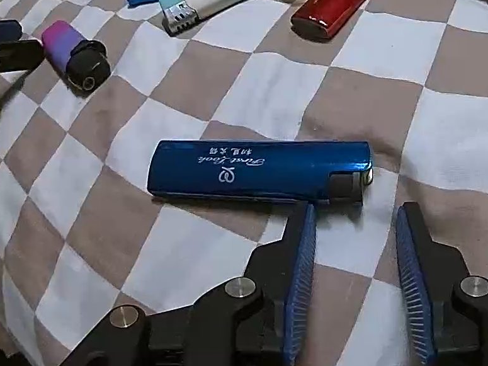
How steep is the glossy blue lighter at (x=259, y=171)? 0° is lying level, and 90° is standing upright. 1°
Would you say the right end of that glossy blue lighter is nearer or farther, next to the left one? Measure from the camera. nearer
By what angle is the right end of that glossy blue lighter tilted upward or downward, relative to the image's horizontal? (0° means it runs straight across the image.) 1° down
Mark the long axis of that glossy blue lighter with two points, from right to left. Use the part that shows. (x=372, y=172) and (x=147, y=167)
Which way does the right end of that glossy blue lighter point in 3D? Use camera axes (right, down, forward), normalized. (0.92, 0.02, -0.40)
